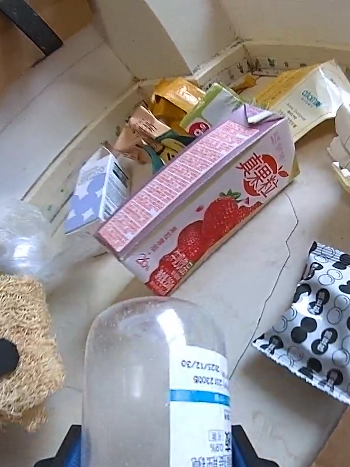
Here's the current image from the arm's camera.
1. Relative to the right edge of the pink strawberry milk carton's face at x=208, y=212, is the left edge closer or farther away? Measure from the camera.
closer
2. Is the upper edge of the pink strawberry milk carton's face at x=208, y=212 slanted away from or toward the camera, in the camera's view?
toward
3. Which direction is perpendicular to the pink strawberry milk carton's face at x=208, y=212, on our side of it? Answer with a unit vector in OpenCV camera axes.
x=0.55, y=0.45, z=-0.70
